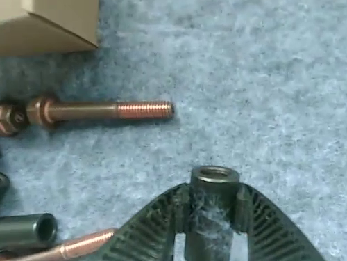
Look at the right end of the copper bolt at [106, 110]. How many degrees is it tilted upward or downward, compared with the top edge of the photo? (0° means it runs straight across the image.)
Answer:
1 deg upward
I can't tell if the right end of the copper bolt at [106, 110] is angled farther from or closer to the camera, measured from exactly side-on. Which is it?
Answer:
closer to the camera
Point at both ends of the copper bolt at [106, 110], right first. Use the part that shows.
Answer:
[173, 109] and [26, 112]
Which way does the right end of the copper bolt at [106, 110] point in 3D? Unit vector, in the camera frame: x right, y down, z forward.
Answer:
x=0.97, y=-0.02, z=-0.23
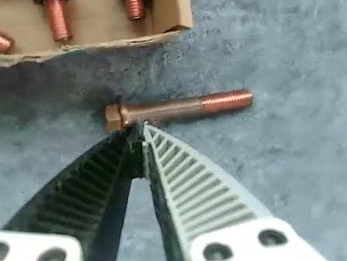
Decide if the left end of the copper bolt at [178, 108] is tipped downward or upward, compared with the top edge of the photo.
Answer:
downward
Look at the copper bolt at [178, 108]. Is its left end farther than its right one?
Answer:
no
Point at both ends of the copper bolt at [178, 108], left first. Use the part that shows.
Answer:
[105, 119] and [253, 98]
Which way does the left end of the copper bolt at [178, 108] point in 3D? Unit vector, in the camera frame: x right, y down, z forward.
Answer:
x=-0.96, y=0.15, z=-0.25
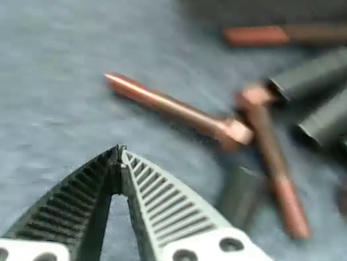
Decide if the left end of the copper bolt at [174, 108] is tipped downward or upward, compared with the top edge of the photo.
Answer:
upward
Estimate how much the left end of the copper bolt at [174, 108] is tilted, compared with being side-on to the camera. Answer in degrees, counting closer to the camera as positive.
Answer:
-8
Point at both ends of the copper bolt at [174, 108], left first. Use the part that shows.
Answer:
[104, 77] and [249, 142]
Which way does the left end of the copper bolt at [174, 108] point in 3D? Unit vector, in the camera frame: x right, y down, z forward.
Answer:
x=-0.90, y=-0.42, z=0.10
